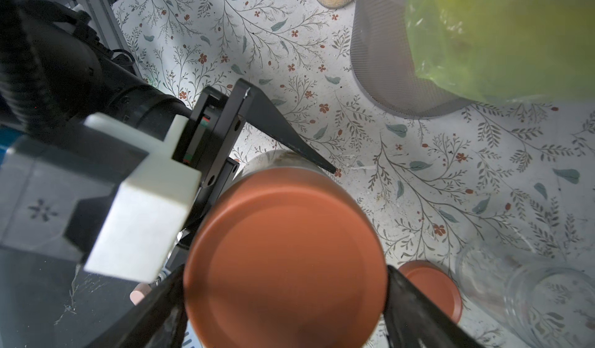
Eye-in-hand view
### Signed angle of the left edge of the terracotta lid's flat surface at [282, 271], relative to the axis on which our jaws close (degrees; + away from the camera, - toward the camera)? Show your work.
Normal (right, down, forward): (0.13, 0.23, -0.97)
Line between the fingertips: (1.00, 0.01, 0.04)
Result: -5

